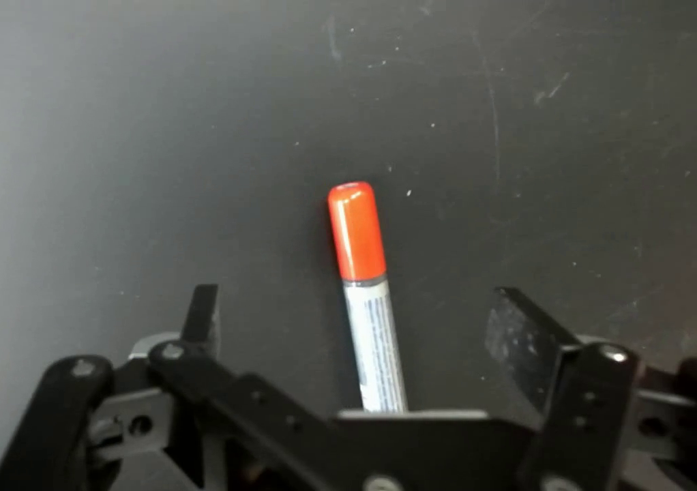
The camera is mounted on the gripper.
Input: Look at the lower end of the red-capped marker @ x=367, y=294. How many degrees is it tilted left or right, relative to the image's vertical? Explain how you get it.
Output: Ends: lower x=386, y=413; upper x=349, y=182
Result: right by 9 deg
